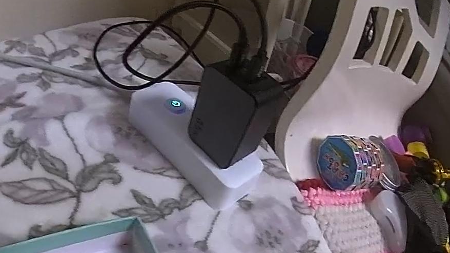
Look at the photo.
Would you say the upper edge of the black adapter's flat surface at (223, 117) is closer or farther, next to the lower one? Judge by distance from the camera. closer
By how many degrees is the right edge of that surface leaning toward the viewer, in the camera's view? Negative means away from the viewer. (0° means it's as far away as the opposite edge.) 39
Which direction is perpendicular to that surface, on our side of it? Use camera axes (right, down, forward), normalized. [-0.60, 0.35, -0.72]
